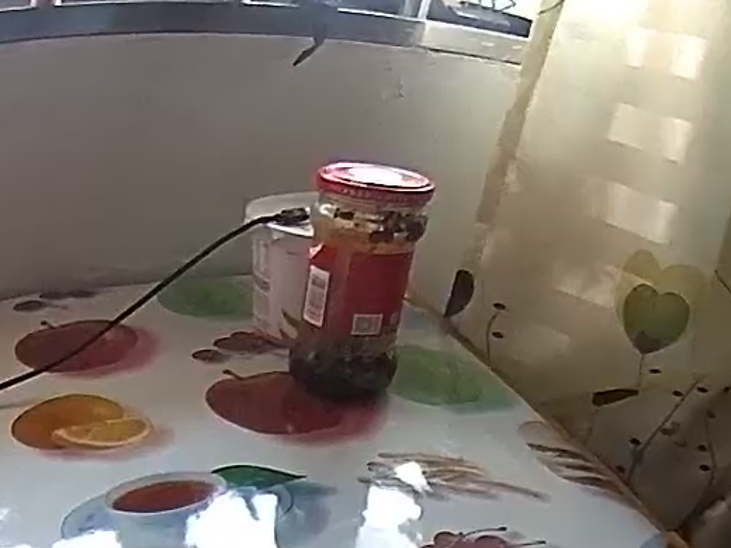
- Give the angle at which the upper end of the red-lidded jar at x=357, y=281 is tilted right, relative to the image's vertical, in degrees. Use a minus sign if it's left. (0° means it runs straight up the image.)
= 10
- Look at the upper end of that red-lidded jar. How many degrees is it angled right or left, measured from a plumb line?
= 0°
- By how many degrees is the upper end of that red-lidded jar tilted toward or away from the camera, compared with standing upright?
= 1° away from the camera
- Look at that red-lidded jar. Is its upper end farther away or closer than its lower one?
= Closer
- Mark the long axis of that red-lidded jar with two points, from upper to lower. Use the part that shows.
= x=379, y=164 and x=338, y=399
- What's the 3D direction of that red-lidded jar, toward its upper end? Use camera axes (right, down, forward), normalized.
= x=0.14, y=-0.94, z=-0.30
